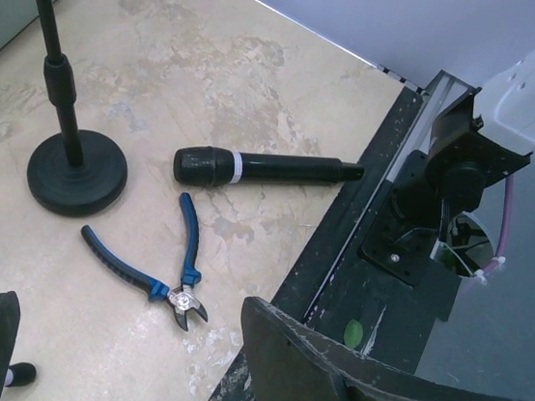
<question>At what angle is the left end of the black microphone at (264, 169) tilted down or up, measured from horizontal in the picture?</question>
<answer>2 deg up</answer>
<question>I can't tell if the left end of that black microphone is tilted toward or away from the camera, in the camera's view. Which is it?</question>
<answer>toward the camera</answer>
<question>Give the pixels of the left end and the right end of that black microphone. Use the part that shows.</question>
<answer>(174, 166) and (363, 172)</answer>
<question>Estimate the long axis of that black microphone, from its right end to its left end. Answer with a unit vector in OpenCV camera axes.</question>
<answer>[-0.87, -0.02, -0.49]</answer>
